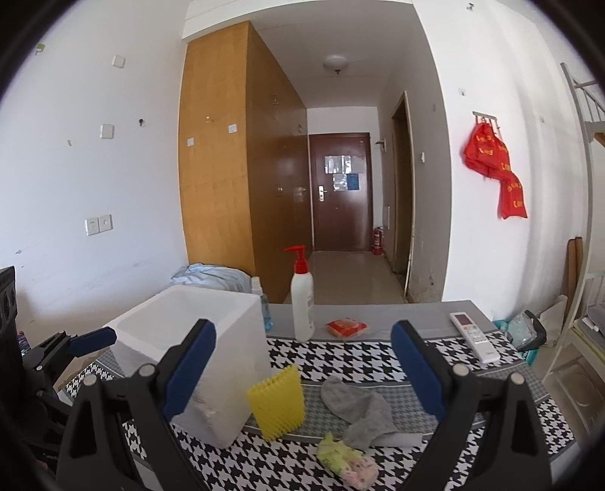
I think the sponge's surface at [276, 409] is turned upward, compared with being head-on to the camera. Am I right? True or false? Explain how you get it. Normal (right, down, forward): (0.60, 0.13, -0.79)
Result: false
